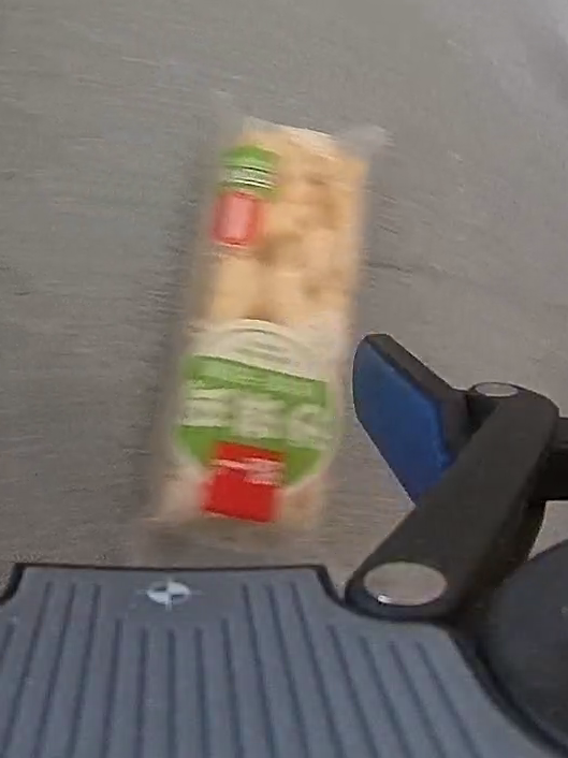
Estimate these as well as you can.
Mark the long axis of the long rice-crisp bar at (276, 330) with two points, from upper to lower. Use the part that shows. (310, 121) and (236, 536)
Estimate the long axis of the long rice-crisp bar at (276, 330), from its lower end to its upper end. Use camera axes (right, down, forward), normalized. x=0.16, y=-0.94, z=0.30
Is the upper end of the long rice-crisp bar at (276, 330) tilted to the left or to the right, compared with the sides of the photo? Right
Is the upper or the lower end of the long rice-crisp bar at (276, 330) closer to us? Lower
